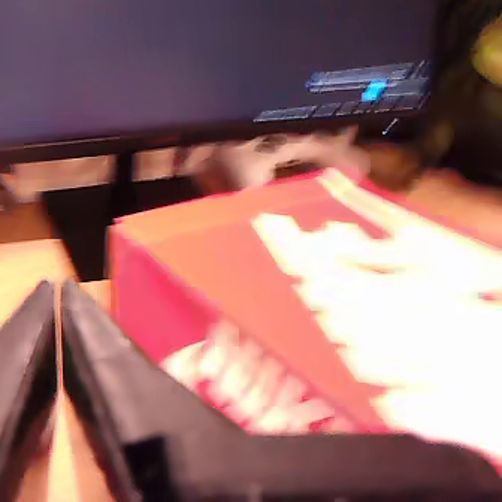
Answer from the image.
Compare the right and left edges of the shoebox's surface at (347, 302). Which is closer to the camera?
The left edge.
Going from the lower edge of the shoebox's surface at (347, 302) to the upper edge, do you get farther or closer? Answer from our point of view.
Farther.
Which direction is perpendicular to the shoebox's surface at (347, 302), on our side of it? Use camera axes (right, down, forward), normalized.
x=0.12, y=-0.86, z=-0.49
